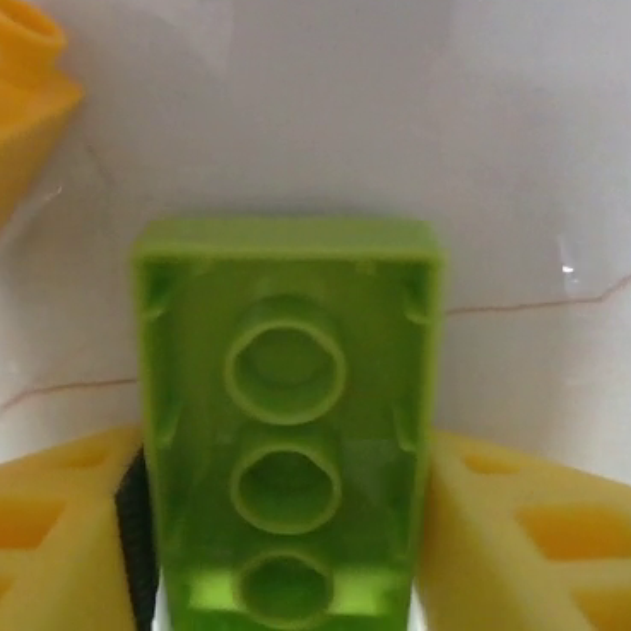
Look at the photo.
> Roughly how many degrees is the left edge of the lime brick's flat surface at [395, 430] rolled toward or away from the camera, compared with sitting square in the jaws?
0°
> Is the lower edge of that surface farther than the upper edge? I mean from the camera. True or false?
true
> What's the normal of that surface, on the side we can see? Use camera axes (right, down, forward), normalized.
[0.03, 0.42, -0.91]
